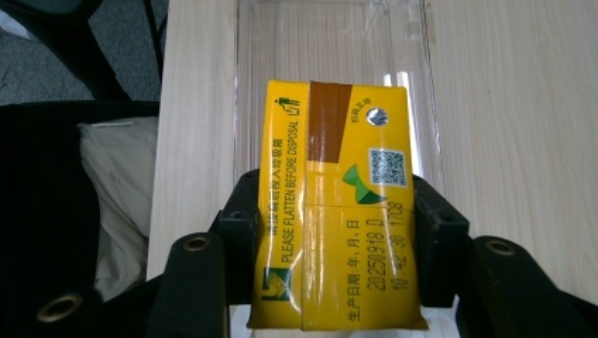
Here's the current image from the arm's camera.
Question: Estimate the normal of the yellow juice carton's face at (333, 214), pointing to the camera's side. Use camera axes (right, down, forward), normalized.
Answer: x=-0.01, y=-0.26, z=-0.97

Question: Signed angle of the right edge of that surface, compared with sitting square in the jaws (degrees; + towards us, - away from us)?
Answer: 1

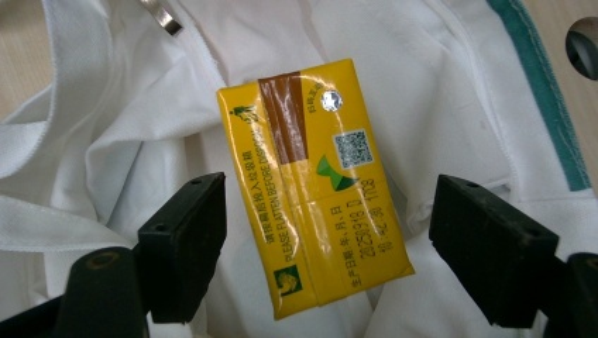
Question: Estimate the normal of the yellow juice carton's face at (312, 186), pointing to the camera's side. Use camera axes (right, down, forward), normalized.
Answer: x=0.12, y=-0.10, z=-0.99

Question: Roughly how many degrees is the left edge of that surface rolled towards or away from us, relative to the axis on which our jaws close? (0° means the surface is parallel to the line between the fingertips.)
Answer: towards us by 6°

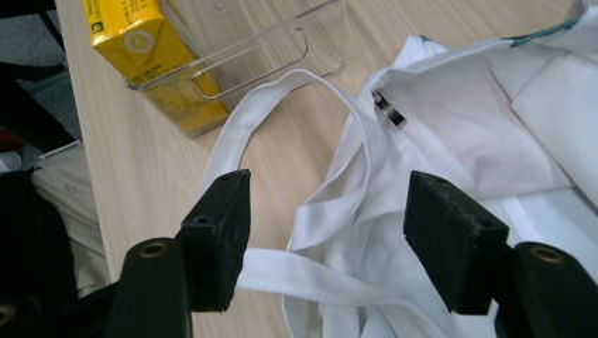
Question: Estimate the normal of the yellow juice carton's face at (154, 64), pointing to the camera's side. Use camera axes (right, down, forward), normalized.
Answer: x=0.40, y=0.83, z=-0.39

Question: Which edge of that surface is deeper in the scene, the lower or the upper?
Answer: the lower edge

